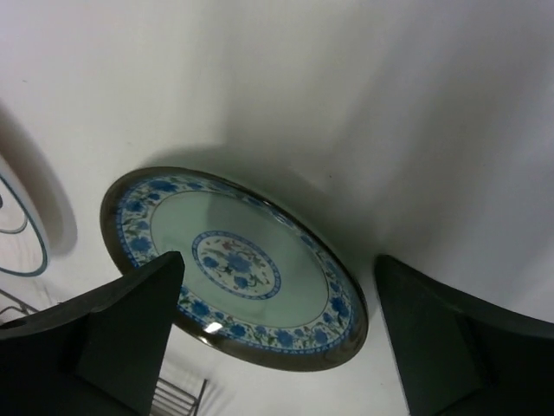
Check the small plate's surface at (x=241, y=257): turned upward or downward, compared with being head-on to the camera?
down
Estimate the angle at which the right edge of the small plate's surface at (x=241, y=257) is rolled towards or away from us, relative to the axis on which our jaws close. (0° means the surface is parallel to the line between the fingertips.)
21 degrees towards
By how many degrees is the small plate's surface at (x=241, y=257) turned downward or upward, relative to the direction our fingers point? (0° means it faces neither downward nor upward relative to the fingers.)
8 degrees up
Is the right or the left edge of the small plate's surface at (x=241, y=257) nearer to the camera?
right
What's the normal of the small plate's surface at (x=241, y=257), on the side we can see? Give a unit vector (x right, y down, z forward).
(-0.36, 0.61, -0.71)
